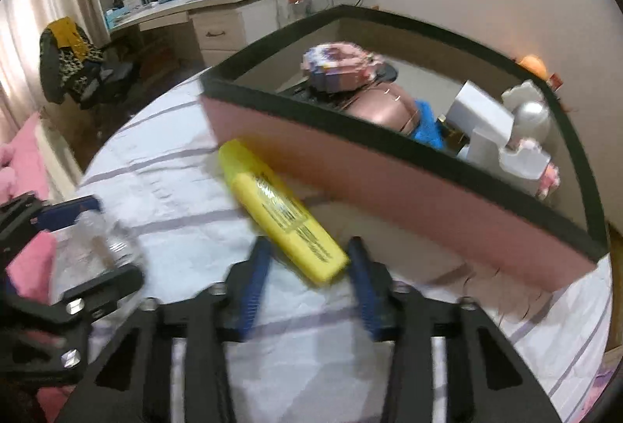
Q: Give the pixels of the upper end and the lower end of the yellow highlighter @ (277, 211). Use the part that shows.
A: (222, 145) and (335, 275)
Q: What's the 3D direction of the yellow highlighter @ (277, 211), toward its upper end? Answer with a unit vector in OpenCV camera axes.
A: x=-0.66, y=-0.70, z=0.28
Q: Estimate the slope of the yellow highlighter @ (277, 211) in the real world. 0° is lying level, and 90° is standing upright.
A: 6°.
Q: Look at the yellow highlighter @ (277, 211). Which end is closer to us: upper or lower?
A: Lower.
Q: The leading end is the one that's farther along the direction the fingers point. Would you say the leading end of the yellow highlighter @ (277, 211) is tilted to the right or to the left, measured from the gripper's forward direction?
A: Left.
